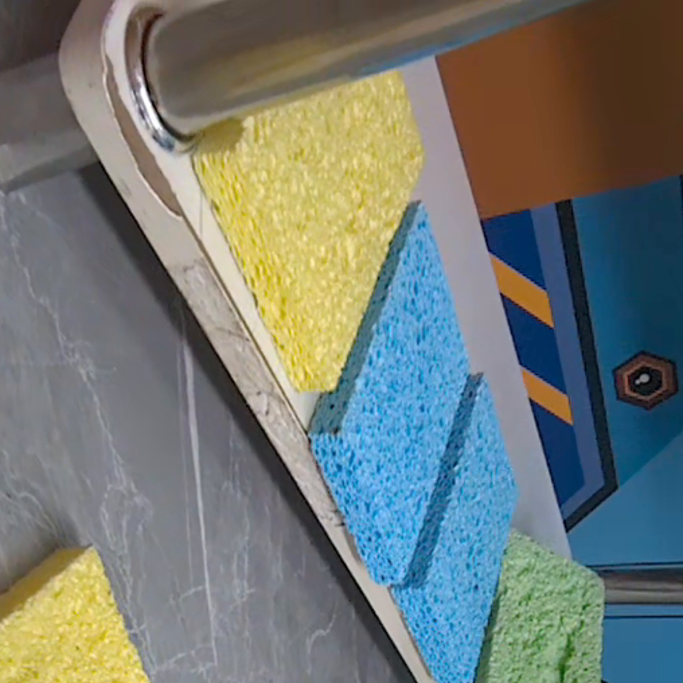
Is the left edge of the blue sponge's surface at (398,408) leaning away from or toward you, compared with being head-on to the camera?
Toward me.
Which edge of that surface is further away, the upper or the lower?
The upper edge.
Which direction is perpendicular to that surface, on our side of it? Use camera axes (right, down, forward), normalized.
(0.89, -0.11, -0.45)
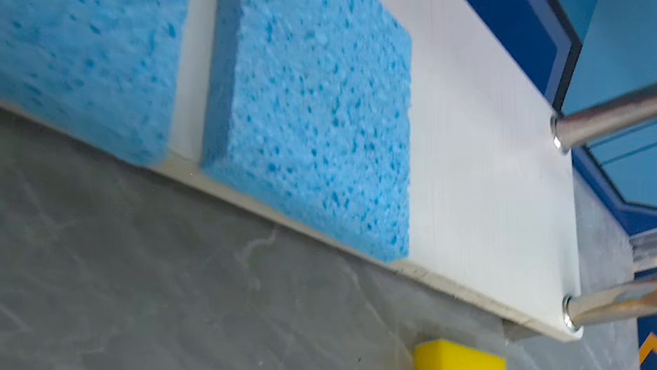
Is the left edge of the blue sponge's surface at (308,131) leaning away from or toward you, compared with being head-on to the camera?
Toward me.
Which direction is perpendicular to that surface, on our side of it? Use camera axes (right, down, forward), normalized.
(0.61, -0.31, -0.72)
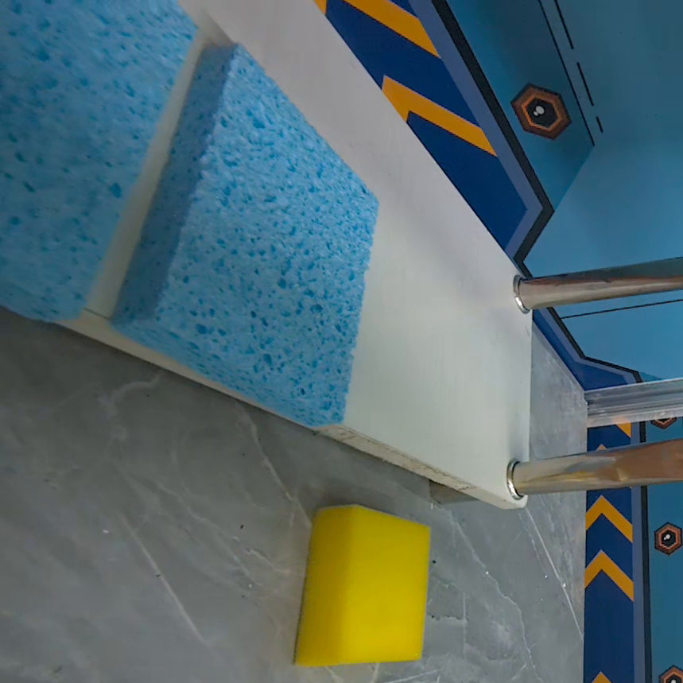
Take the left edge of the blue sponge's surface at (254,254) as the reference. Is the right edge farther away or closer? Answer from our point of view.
Farther away.
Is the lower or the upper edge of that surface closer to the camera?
The lower edge.
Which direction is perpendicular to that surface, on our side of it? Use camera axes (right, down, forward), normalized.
(0.76, -0.17, -0.63)
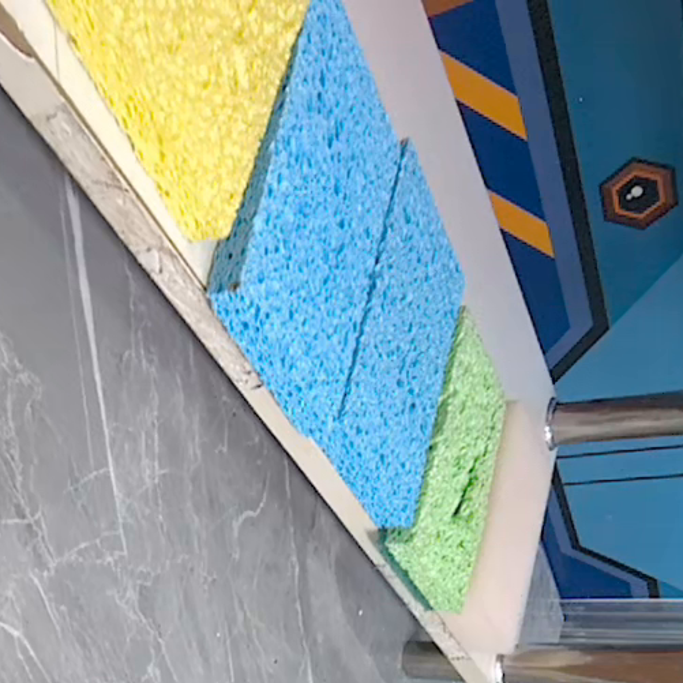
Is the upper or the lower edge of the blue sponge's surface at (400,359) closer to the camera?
The lower edge.
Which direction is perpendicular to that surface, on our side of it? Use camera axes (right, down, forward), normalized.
(0.88, -0.10, -0.46)
